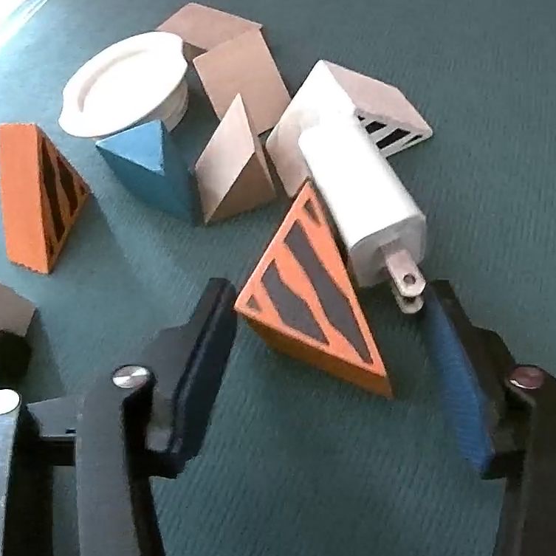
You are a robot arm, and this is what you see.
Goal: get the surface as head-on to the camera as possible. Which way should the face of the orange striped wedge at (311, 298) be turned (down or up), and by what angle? turn it 20° down
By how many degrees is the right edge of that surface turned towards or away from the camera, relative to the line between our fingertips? 2° towards
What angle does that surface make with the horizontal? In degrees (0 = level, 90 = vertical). 7°
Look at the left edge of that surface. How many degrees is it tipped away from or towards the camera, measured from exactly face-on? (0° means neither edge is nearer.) 4° away
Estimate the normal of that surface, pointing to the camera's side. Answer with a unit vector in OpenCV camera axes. (-0.12, -0.38, -0.92)
